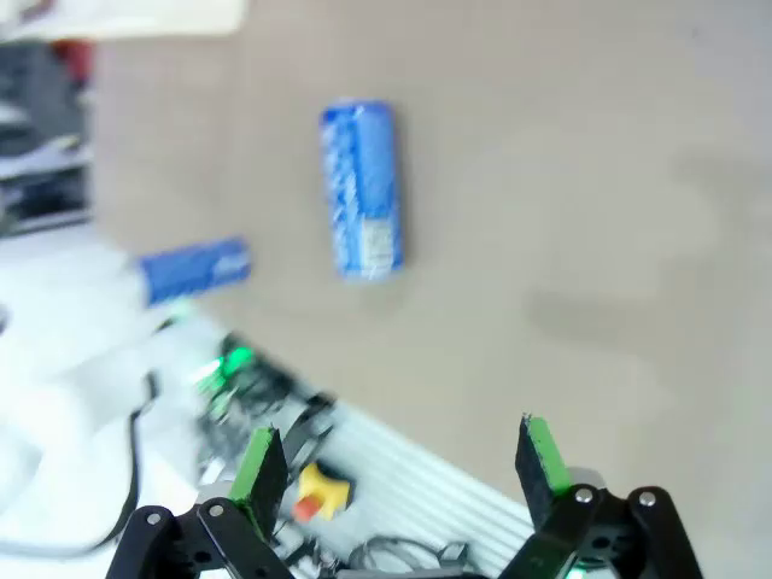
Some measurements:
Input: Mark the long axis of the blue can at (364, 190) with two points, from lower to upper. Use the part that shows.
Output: (369, 279) and (358, 101)
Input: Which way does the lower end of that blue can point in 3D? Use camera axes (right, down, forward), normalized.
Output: [0.05, 0.96, 0.27]
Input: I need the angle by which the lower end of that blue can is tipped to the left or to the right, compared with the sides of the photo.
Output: right by 3°
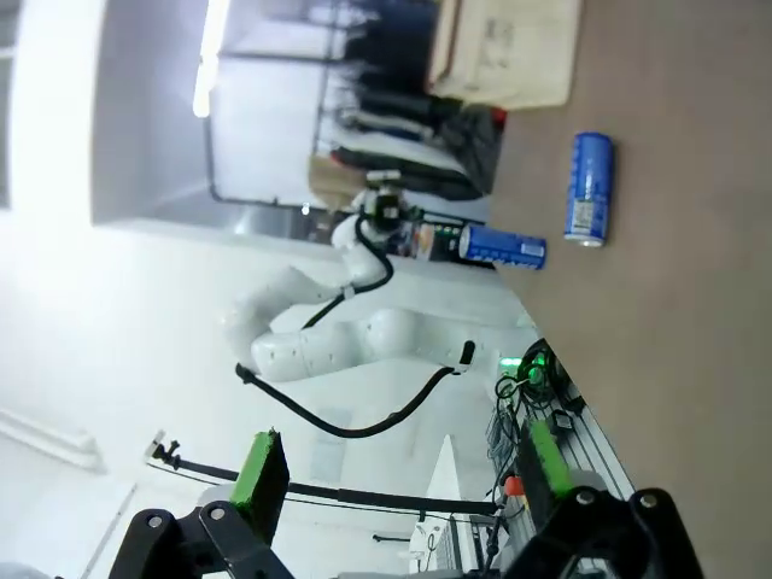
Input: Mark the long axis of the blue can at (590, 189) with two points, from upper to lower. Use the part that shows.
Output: (594, 132) and (583, 245)
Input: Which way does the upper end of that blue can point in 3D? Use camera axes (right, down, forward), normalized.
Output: [0.16, -0.99, -0.04]
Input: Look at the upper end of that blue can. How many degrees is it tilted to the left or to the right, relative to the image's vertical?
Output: right by 6°
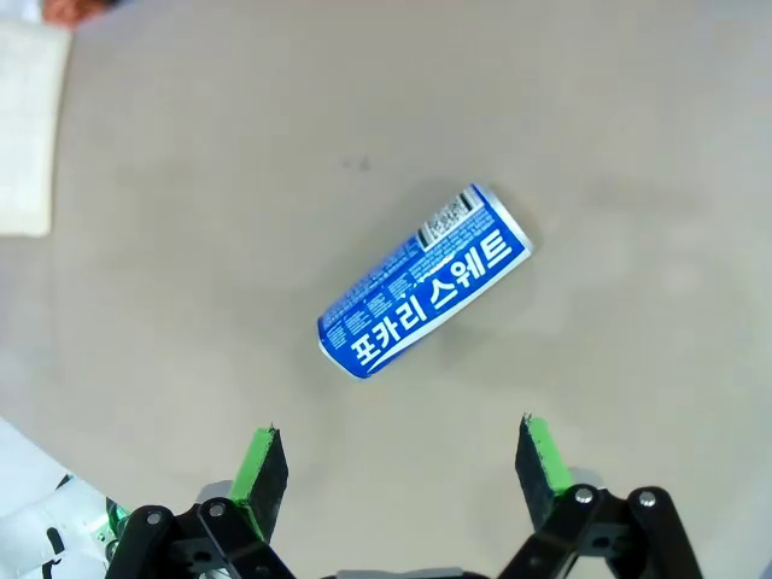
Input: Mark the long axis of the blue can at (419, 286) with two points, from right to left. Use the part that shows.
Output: (506, 209) and (331, 362)
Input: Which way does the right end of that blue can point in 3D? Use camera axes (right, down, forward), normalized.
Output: [0.71, -0.63, -0.32]
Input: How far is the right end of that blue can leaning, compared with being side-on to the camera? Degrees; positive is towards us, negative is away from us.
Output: 16
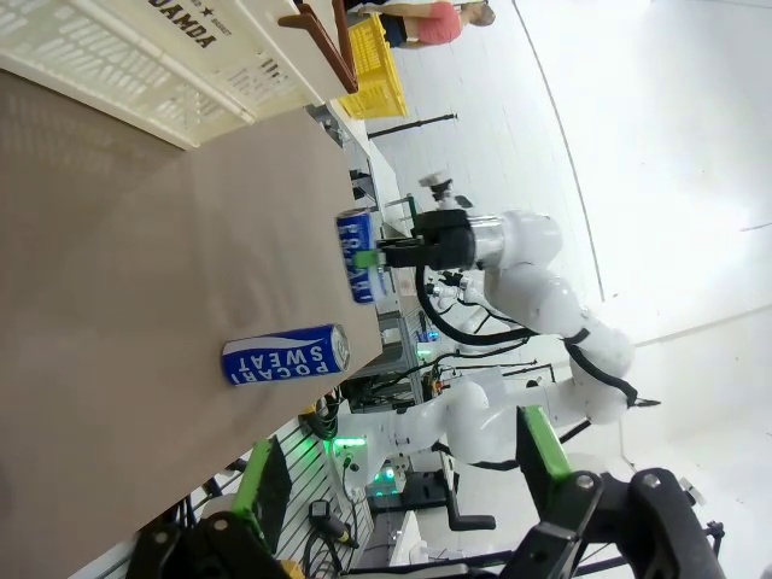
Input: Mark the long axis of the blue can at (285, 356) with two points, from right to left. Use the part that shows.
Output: (349, 349) and (222, 363)
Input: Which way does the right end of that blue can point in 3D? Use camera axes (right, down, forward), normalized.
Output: [0.97, -0.15, -0.19]
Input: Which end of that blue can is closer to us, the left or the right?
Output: right
